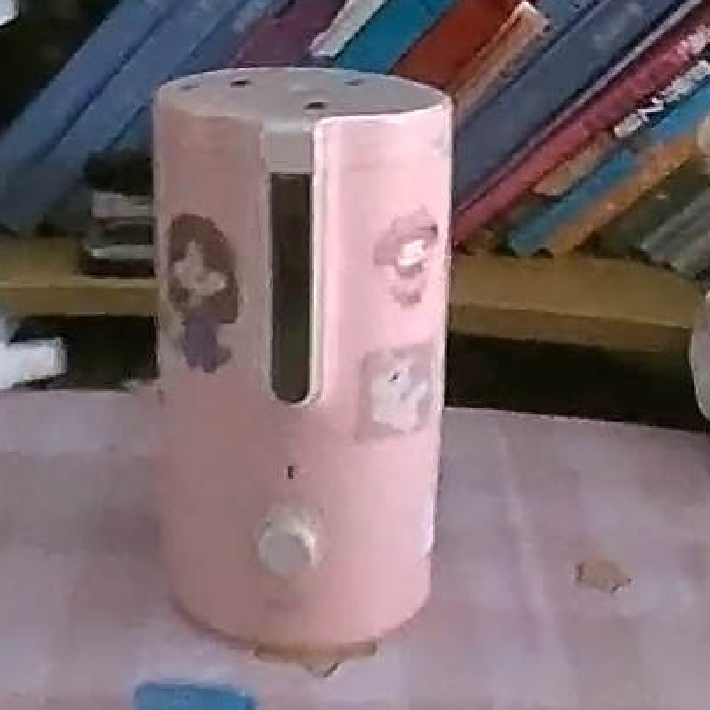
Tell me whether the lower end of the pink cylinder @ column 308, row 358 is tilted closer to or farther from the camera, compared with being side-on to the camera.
farther
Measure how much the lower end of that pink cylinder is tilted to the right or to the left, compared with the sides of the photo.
0°
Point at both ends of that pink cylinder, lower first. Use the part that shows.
column 304, row 650 and column 305, row 68
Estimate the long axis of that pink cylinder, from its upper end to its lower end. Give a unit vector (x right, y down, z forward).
x=-0.03, y=0.94, z=0.35
